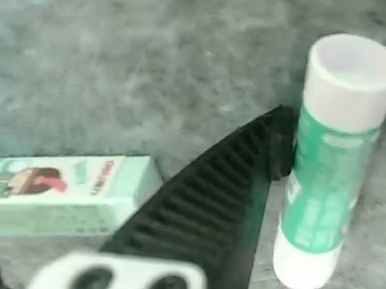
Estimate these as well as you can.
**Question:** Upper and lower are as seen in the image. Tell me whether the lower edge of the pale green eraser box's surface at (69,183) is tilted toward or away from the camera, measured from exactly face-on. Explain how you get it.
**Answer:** Normal (right, down, forward): x=-0.21, y=-0.69, z=-0.69
Result: Toward the camera.

